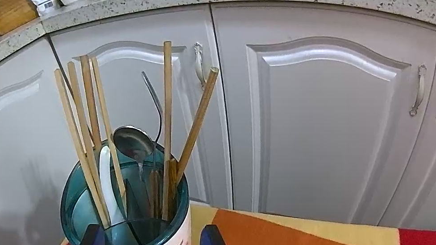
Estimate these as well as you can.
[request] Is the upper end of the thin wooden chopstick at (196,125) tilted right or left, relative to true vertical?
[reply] right
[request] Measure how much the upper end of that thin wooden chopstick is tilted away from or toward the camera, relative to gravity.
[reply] 11° toward the camera
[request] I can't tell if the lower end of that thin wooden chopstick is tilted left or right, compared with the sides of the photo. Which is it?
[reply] left
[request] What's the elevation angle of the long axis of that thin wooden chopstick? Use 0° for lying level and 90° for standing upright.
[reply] 65°
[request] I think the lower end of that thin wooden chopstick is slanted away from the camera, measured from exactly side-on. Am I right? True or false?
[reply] true
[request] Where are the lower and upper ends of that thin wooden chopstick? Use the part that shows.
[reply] (175,182) and (216,67)
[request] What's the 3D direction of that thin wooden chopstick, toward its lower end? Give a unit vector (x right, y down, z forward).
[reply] (-0.31, 0.73, 0.61)
